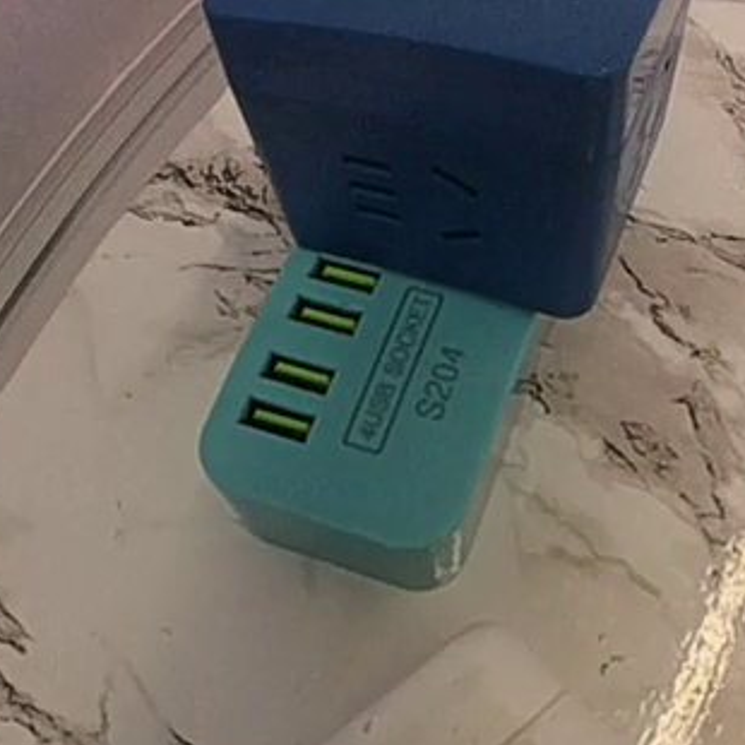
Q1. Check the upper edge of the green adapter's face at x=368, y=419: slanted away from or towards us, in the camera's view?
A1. away from us

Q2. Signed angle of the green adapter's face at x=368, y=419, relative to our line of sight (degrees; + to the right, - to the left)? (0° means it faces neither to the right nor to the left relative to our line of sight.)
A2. -8

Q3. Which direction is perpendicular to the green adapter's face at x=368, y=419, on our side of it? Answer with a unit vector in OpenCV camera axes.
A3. x=-0.12, y=-0.44, z=-0.89

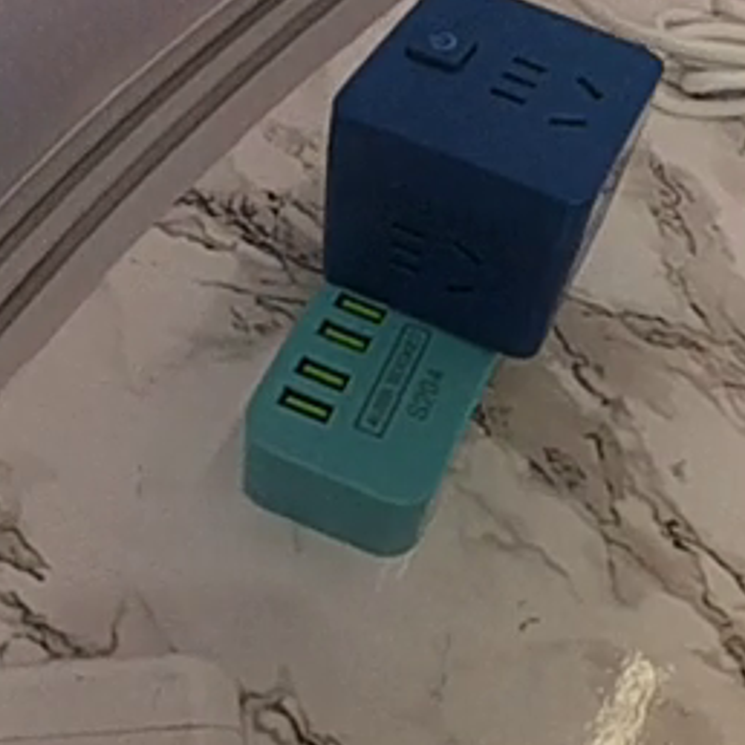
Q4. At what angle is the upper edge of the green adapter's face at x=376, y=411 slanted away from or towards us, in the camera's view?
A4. away from us by 29 degrees

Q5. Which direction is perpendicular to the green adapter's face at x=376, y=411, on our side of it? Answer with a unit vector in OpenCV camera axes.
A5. x=0.09, y=-0.52, z=-0.85

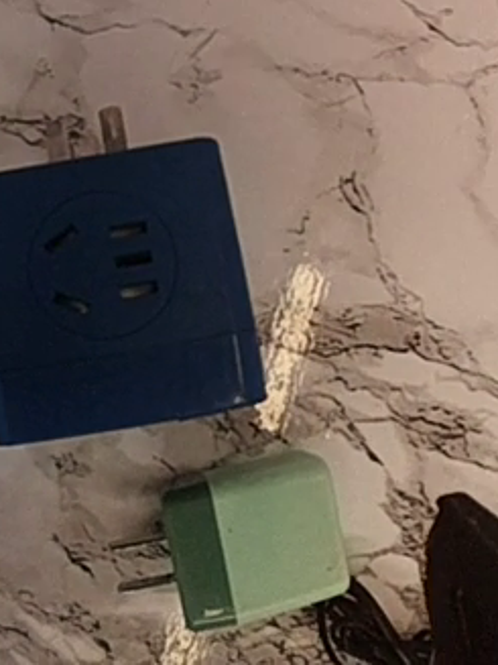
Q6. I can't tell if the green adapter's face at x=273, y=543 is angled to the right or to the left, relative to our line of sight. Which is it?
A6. to the right

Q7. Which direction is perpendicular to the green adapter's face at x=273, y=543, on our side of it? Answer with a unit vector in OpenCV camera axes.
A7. x=0.23, y=-0.06, z=-0.97

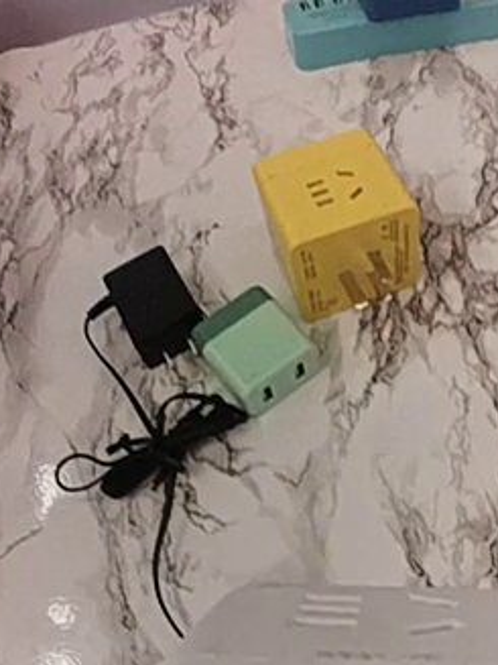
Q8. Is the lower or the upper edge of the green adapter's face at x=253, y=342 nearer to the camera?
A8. the lower edge

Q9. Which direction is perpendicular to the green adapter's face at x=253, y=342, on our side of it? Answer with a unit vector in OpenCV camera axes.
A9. x=-0.17, y=-0.49, z=-0.86

